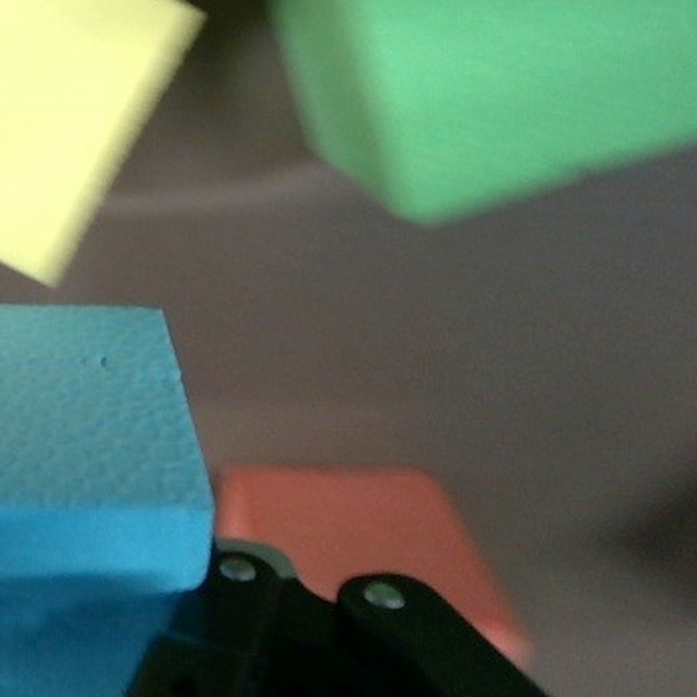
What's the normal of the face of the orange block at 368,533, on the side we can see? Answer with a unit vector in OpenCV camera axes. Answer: [0.16, -0.86, -0.48]
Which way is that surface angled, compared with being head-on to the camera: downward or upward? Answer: upward
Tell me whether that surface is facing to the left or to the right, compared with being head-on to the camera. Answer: to the right
